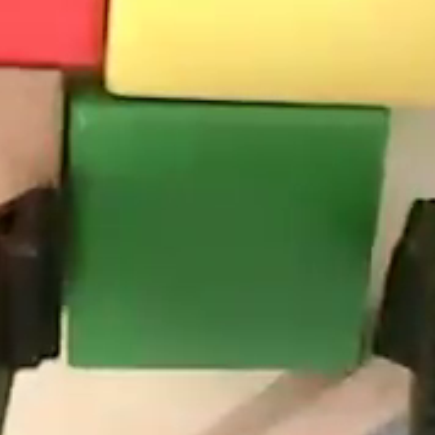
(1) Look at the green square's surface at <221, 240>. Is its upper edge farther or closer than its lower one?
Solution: closer
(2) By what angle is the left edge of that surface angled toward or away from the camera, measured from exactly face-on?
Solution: 5° toward the camera
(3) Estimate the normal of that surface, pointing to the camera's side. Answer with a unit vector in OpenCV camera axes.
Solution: [0.08, 0.47, -0.88]
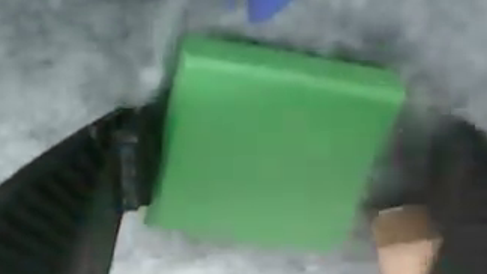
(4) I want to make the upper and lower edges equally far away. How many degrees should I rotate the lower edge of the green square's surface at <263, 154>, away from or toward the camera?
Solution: turn it 39° toward the camera
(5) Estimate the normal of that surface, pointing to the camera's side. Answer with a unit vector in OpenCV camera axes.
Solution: [0.02, 0.60, -0.80]
